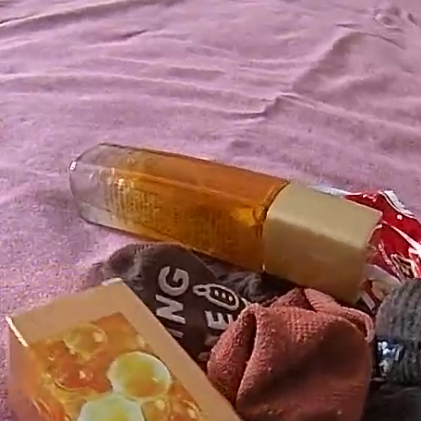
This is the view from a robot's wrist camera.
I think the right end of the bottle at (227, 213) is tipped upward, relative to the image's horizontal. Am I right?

no

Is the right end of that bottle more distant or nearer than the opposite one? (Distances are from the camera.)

nearer

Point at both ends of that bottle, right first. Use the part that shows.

(380, 265) and (68, 176)

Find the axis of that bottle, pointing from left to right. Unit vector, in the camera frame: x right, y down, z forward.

(0.88, 0.22, -0.42)

